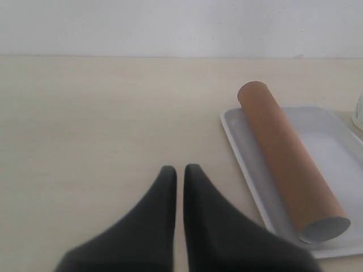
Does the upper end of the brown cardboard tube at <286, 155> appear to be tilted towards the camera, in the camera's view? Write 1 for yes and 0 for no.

0

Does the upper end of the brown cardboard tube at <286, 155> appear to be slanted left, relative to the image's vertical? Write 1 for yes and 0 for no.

1

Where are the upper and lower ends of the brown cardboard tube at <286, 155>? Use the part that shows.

<248, 83> and <330, 239>

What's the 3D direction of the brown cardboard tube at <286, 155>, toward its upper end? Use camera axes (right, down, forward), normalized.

x=-0.09, y=-0.67, z=0.73

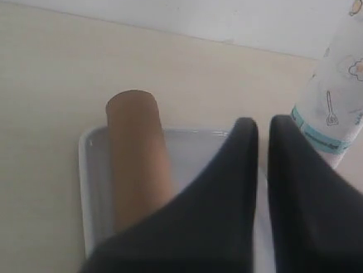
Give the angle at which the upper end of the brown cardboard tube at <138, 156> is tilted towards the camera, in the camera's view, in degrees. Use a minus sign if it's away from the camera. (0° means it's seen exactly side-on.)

-36

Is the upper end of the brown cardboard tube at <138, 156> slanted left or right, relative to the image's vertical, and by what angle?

7° left.

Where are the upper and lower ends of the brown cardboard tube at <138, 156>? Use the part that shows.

<130, 90> and <146, 225>

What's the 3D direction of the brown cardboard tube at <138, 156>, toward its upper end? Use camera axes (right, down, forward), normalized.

x=-0.18, y=-0.78, z=0.60

